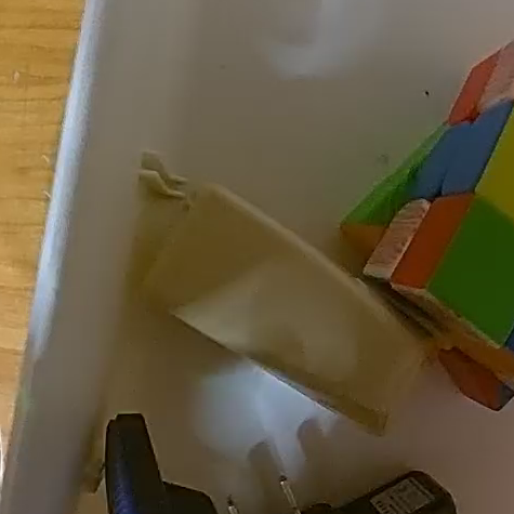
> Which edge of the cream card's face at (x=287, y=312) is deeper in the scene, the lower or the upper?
the lower edge
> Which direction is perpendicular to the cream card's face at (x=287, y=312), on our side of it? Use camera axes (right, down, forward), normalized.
(-0.01, 0.08, -1.00)
